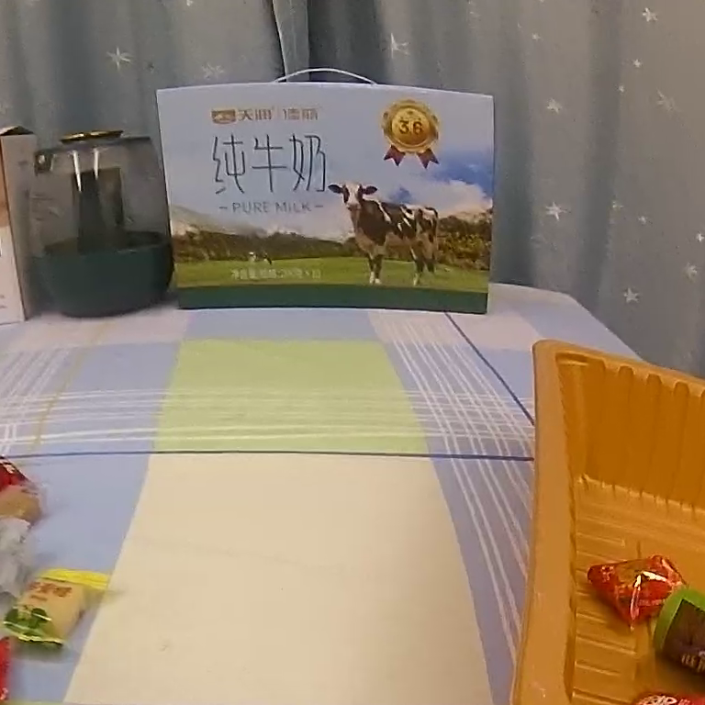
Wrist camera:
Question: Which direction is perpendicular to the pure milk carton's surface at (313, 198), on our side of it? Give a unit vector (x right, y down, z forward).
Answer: x=0.09, y=0.29, z=-0.95

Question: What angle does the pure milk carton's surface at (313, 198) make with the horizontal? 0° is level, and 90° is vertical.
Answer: 87°.

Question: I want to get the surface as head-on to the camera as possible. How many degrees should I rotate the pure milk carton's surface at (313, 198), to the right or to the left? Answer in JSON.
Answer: {"turn": "left", "degrees": 3}

